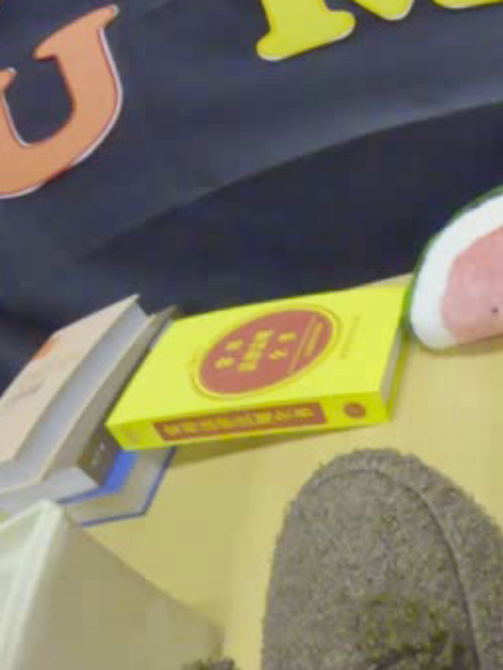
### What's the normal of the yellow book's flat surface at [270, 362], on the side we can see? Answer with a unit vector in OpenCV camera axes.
x=-0.33, y=-0.80, z=-0.50

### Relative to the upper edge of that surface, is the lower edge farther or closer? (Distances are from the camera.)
closer

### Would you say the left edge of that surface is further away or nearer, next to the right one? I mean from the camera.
further away

